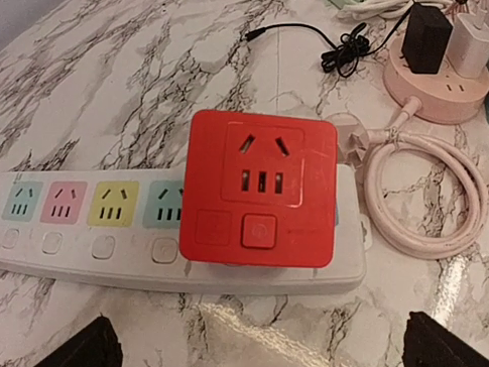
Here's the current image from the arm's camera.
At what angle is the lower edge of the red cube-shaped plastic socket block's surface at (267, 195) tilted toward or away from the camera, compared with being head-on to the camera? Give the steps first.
Normal (right, down, forward): (0.05, -0.15, -0.99)
Result: 7° toward.
